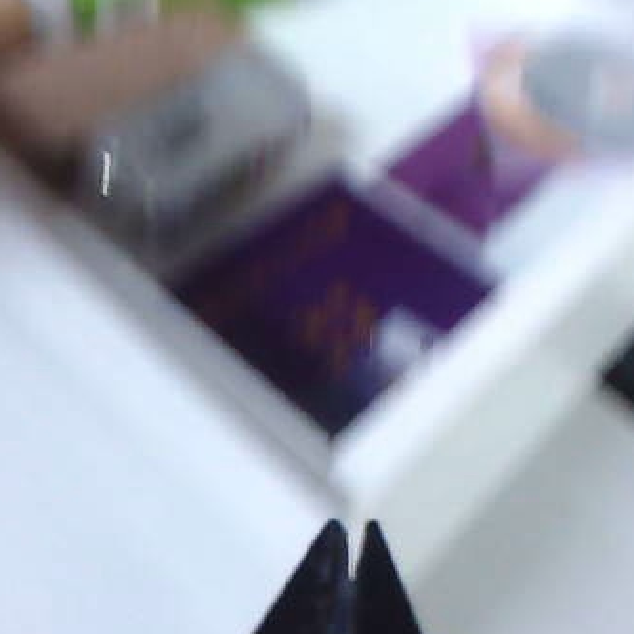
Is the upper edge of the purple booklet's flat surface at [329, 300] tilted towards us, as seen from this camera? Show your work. Normal (right, down, forward): (0.00, -0.62, -0.78)
Result: nope
